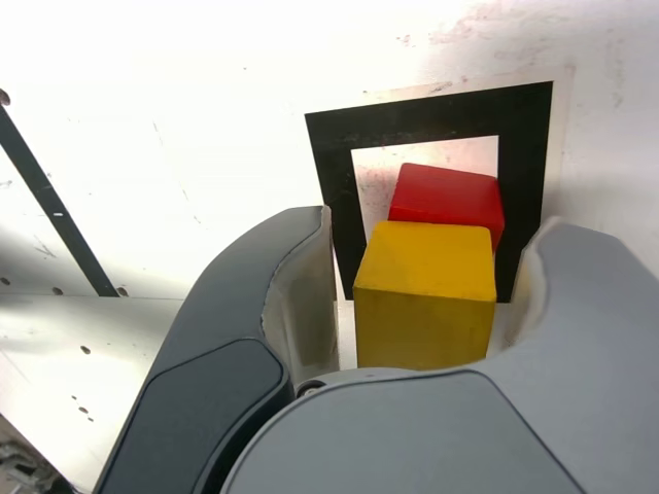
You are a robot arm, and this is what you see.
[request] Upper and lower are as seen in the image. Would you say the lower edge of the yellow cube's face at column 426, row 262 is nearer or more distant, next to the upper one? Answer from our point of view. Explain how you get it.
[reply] Normal (right, down, forward): x=-0.11, y=-0.80, z=-0.59
Result: nearer
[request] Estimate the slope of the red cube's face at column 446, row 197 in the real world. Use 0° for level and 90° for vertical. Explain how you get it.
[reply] Normal (right, down, forward): x=0.01, y=-0.79, z=-0.61
Up: x=-0.25, y=0.55, z=-0.79
Result: 87°
